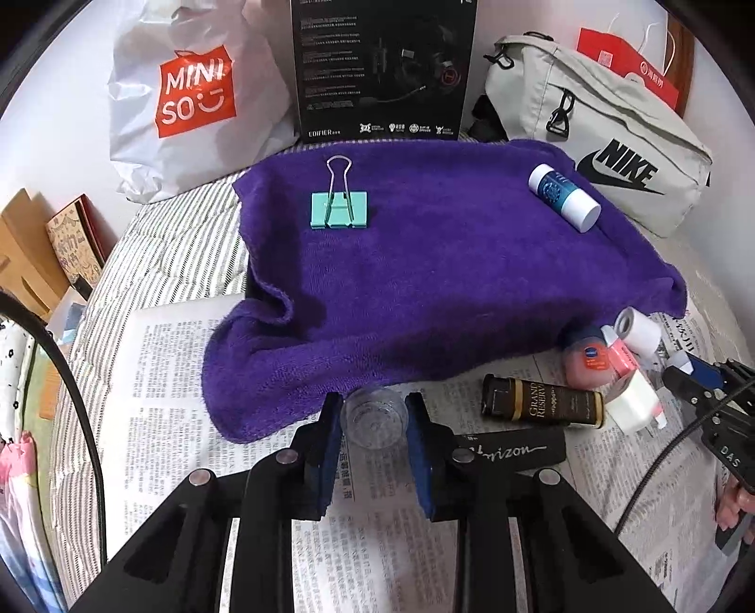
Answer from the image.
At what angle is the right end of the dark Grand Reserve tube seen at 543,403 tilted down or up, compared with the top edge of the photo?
4 degrees down
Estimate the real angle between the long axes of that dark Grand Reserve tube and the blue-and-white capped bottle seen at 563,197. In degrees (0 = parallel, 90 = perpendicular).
57 degrees
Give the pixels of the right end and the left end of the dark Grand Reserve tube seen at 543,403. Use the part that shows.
606,407 and 480,397
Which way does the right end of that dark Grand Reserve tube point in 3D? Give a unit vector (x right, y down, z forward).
(0.98, 0.13, -0.11)
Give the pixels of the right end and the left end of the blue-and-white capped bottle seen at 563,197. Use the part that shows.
594,224 and 531,172
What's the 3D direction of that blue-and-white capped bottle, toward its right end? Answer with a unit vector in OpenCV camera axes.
(0.40, 0.74, -0.55)
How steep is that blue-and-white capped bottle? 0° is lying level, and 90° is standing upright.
0 degrees
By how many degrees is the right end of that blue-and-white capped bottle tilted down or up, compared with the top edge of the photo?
40 degrees down
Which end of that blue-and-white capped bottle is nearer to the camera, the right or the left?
The right end
